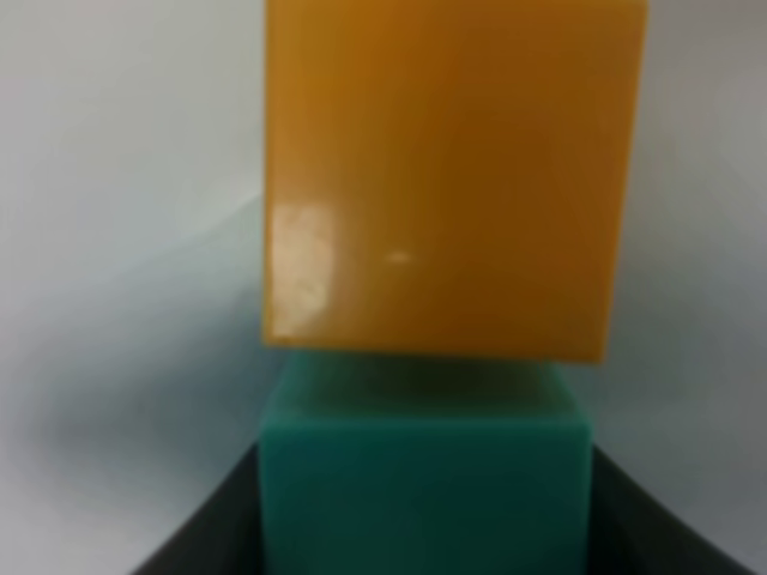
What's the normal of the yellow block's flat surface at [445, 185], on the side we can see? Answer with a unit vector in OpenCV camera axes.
(-0.04, 0.15, -0.99)
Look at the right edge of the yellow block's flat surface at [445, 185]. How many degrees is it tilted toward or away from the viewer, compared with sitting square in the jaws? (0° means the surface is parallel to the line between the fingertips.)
3° toward
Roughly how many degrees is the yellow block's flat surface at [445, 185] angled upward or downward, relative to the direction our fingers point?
13° up
